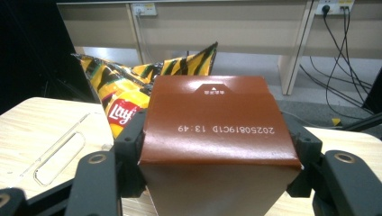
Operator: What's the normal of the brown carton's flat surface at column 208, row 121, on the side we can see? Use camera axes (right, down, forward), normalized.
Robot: x=0.00, y=-0.71, z=-0.70
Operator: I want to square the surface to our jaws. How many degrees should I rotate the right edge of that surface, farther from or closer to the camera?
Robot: 0°
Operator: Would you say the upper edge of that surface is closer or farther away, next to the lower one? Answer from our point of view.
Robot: farther away
